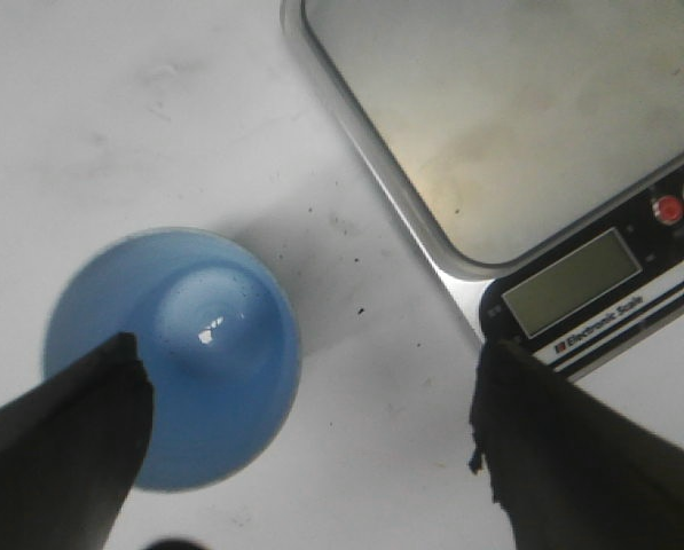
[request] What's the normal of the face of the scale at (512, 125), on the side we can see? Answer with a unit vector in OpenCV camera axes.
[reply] (0.05, -0.01, -1.00)
